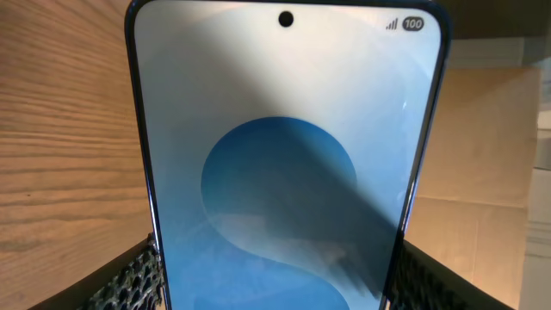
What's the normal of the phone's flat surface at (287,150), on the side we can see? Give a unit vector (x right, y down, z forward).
[-0.04, 0.33, -0.94]

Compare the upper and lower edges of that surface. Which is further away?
the lower edge

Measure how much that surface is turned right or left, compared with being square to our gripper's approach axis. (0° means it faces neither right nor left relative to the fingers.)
2 degrees left

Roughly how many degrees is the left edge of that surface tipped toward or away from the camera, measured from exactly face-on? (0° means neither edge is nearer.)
0 degrees

